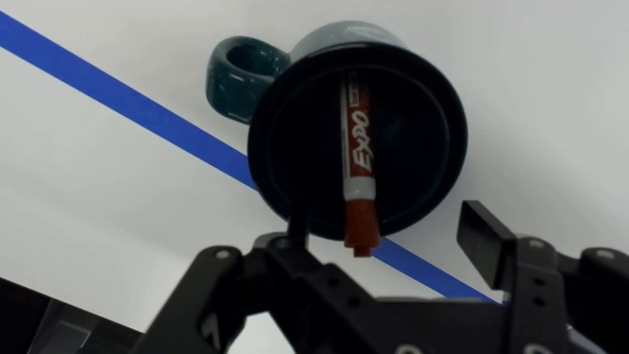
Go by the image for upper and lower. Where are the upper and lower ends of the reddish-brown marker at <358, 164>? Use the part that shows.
<353, 70> and <363, 256>

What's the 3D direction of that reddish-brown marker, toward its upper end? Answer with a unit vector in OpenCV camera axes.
(-0.01, -0.96, 0.28)

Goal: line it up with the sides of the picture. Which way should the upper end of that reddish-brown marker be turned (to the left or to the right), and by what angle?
Turn it 3 deg to the right.

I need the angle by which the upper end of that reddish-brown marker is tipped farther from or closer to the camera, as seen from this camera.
19 deg farther from the camera.

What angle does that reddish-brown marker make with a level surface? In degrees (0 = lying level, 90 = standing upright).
47 deg.

